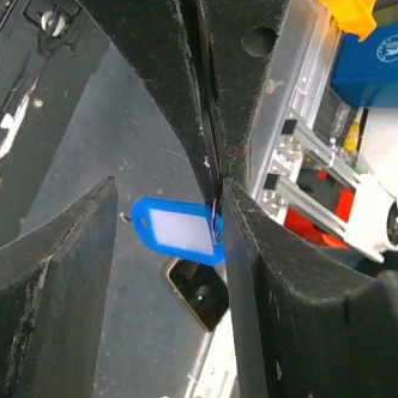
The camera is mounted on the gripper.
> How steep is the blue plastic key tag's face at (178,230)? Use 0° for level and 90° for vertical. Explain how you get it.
Normal (right, down, forward): x=-0.59, y=0.37, z=-0.72
Up: x=0.68, y=0.12, z=-0.73
Result: 80 degrees
